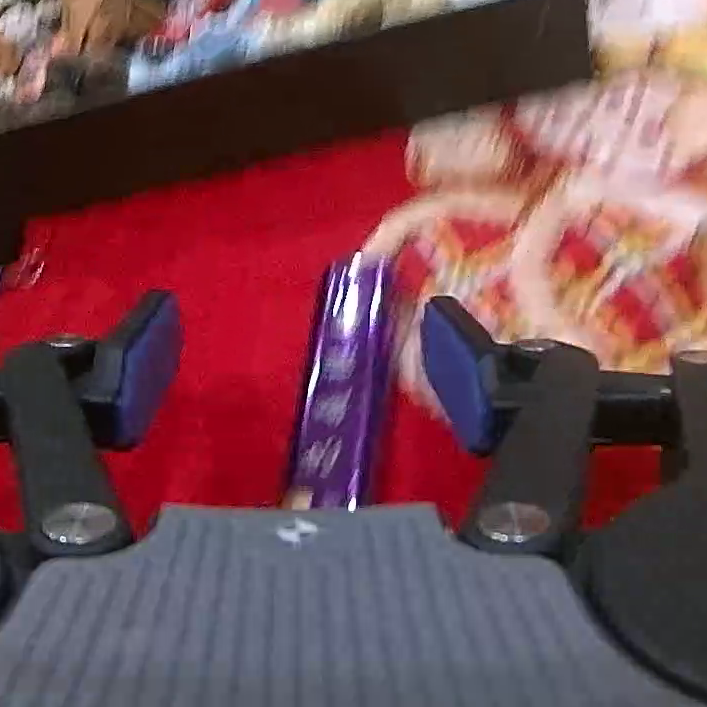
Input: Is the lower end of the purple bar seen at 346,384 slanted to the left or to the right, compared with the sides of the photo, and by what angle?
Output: 10 deg left.
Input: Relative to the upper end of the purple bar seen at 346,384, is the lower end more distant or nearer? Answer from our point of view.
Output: Nearer.
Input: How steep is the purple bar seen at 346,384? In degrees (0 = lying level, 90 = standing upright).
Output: 3 deg.
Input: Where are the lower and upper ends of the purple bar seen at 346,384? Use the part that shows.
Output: 323,513 and 367,254
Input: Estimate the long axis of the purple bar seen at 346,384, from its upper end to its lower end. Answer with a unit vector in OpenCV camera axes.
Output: (-0.13, 0.79, -0.60)
